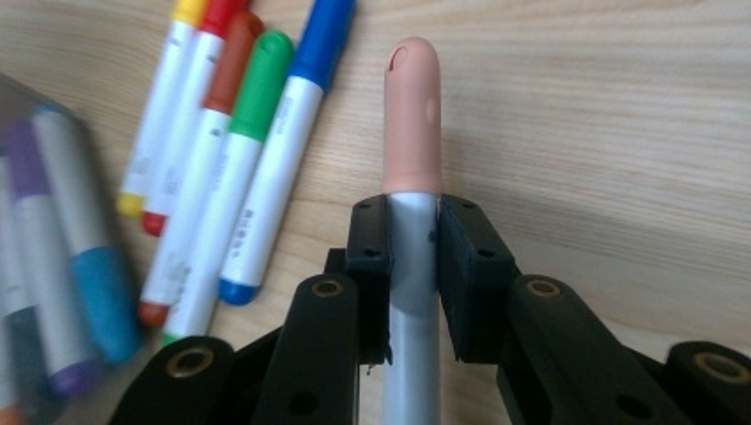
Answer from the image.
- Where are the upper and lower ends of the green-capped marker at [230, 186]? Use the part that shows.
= [277, 31] and [181, 346]
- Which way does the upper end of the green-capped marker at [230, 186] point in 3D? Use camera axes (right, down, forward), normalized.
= [0.26, -0.96, 0.09]
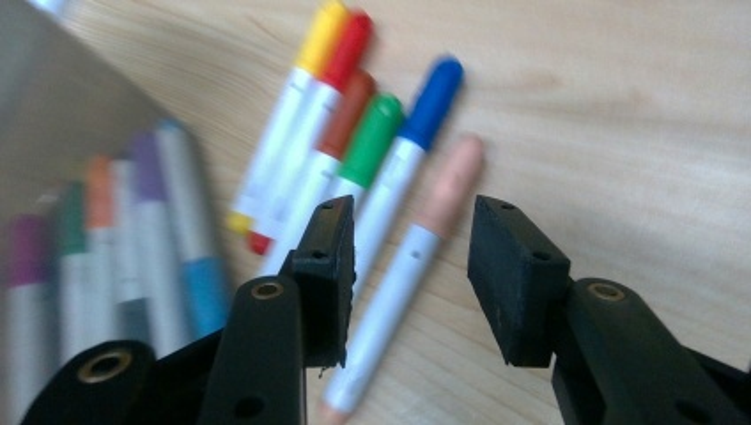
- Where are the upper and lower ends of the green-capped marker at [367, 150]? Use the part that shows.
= [393, 96] and [341, 203]
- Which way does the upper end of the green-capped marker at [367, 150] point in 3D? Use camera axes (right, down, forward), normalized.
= [0.42, -0.90, 0.12]
